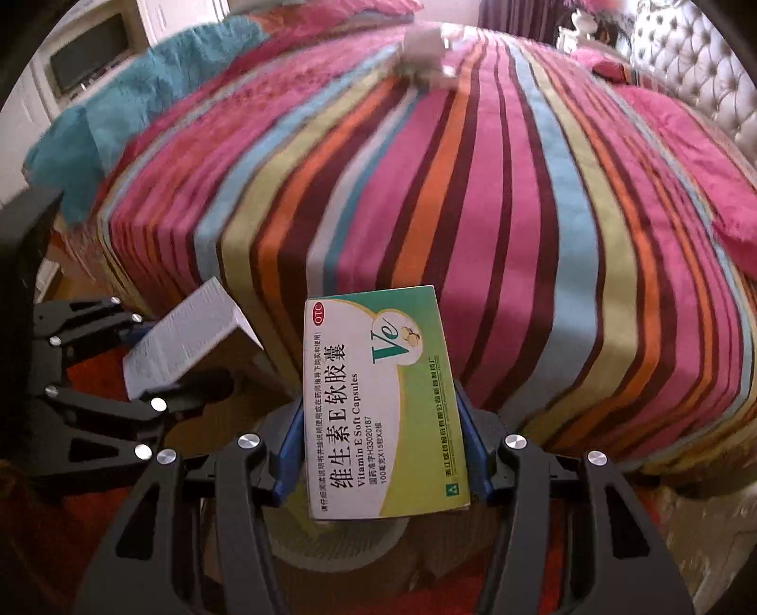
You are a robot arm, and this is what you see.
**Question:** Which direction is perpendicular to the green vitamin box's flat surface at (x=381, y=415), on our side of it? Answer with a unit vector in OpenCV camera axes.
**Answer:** x=-0.07, y=-0.51, z=-0.86

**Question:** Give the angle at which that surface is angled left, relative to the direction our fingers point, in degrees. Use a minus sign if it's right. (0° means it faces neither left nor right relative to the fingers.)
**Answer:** 5

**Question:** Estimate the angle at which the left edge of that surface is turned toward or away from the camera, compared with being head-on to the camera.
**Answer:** 3° away from the camera

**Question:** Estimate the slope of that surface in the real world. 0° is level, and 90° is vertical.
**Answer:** 3°

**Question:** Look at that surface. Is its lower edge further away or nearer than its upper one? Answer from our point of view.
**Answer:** Nearer

